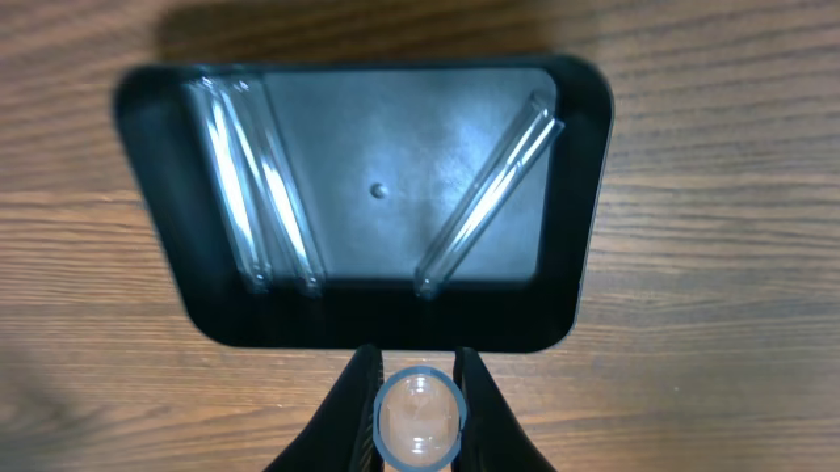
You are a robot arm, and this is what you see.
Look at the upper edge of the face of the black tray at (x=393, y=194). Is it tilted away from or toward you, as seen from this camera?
toward
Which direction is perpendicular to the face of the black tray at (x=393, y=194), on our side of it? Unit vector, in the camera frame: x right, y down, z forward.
(-0.04, 0.46, -0.89)
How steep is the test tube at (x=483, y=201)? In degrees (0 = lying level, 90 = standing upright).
1°
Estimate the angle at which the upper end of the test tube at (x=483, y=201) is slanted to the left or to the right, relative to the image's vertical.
right by 36°
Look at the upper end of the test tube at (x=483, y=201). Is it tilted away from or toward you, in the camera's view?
toward
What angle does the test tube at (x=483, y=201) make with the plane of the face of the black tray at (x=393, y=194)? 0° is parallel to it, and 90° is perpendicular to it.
0°
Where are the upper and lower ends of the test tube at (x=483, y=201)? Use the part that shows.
(x=556, y=101) and (x=415, y=293)
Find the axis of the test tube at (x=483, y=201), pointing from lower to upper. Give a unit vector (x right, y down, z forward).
(0.51, -0.75, -0.42)
